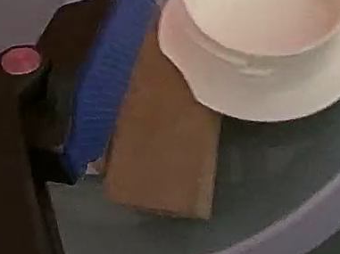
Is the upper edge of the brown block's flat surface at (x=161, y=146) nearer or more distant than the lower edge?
More distant
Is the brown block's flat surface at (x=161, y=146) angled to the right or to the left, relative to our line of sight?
To the left
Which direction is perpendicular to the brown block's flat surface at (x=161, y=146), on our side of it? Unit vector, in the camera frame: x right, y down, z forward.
x=-0.30, y=-0.32, z=-0.90
